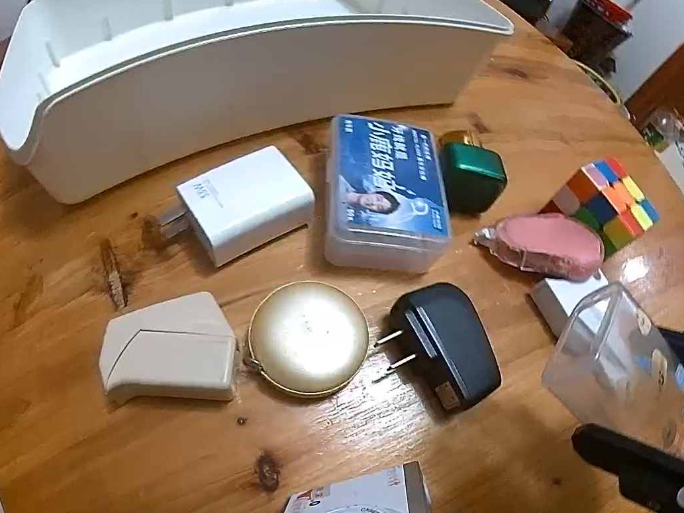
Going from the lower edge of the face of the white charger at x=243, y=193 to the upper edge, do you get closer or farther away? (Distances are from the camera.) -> Farther away.
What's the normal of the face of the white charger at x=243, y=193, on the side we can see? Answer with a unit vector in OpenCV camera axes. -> (0.18, -0.49, -0.85)
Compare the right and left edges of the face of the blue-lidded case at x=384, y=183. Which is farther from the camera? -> Right.
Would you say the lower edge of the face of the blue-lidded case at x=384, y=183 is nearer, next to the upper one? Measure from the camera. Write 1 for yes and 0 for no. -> 1
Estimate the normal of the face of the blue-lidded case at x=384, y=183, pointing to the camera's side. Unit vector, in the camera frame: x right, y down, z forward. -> (0.17, -0.50, -0.85)
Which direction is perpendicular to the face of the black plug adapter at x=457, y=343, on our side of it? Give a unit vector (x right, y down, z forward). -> (0.20, -0.48, -0.85)
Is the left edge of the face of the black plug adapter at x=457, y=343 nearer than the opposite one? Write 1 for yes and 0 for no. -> 1
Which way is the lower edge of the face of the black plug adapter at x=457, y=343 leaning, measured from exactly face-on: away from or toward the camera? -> Toward.
